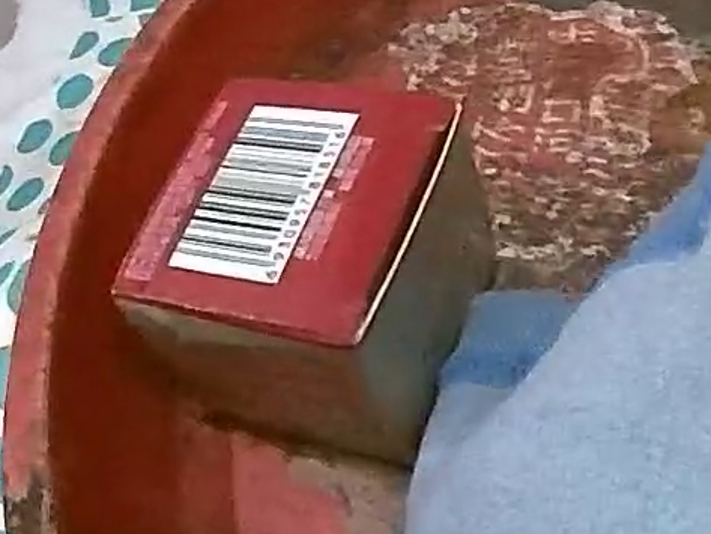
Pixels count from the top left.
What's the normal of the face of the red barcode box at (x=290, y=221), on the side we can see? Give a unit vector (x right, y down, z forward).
x=-0.27, y=-0.55, z=-0.79
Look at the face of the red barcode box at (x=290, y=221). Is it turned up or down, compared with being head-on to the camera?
Up
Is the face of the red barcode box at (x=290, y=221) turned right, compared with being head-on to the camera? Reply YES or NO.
NO
